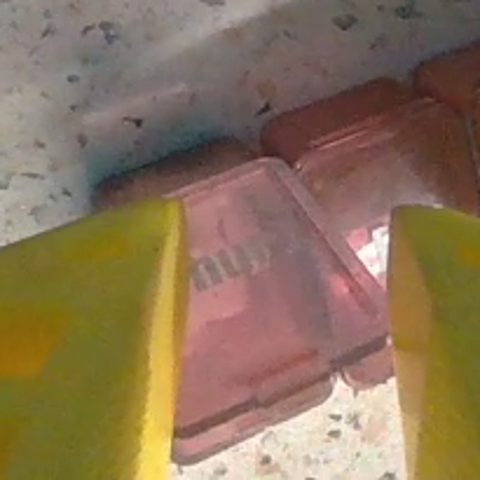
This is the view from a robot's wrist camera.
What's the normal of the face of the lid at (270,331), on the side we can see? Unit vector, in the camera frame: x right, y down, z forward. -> [0.28, 0.41, -0.87]
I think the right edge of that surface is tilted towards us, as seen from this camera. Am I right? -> no
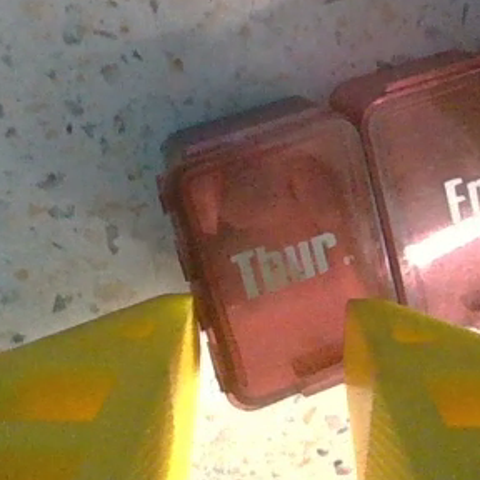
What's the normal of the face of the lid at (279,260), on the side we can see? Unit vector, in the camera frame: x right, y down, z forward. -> [0.16, 0.35, -0.92]
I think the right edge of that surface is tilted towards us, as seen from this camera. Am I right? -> no
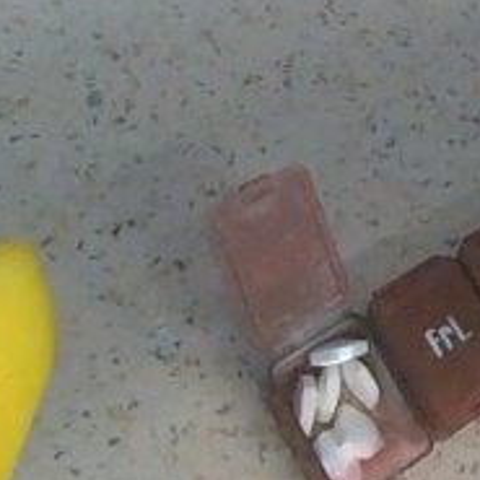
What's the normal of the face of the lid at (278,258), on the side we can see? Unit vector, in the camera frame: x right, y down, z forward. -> [0.35, 0.20, -0.91]
